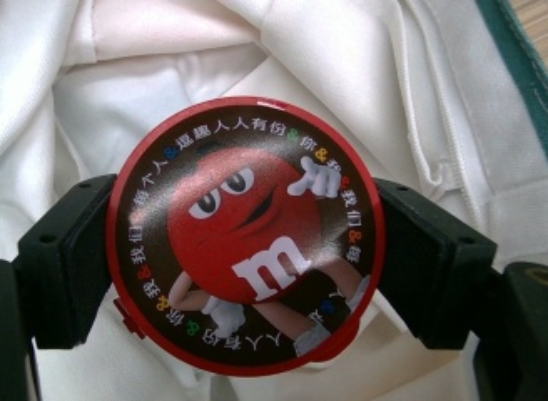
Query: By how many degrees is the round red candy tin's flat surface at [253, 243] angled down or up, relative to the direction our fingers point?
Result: 23° up
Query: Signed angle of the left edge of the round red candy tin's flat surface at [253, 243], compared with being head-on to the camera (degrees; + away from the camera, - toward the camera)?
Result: -7
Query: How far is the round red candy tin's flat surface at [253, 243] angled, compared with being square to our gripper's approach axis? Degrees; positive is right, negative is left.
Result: 1
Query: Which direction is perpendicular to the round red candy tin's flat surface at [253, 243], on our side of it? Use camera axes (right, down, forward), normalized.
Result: [0.17, -0.10, -0.98]
